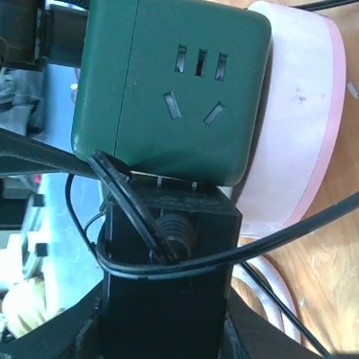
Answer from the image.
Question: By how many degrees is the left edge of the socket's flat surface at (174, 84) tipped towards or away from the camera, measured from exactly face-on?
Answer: 5 degrees towards

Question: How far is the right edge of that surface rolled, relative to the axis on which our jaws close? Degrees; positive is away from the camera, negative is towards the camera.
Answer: 6

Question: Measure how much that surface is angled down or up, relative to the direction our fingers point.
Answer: 41 degrees up

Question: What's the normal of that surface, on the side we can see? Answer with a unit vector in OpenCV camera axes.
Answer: (0.09, 0.03, -1.00)

